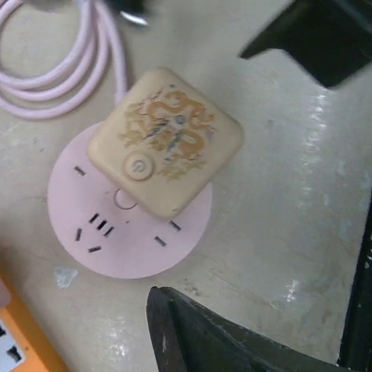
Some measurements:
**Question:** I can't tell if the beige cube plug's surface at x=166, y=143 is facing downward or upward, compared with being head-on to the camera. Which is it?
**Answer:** up

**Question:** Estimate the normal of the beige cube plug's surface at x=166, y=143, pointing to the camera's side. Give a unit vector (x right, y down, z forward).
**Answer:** [0.04, -0.09, -1.00]

